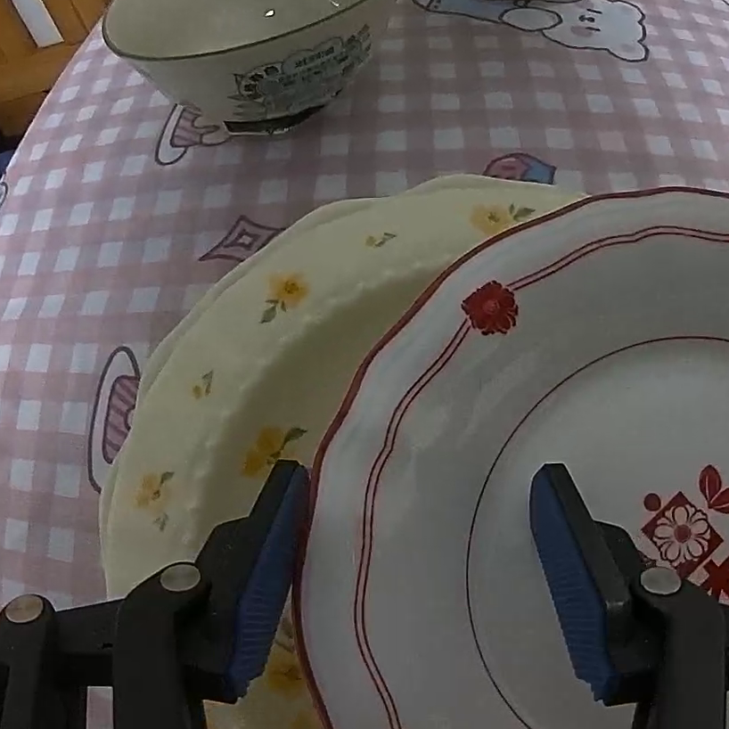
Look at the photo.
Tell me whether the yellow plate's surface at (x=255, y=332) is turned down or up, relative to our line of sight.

up

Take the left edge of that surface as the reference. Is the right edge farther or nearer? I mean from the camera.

nearer

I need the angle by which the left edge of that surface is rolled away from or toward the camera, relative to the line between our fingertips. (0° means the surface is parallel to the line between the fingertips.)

away from the camera by 3 degrees

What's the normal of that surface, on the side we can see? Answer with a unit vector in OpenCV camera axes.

(-0.12, -0.36, -0.93)

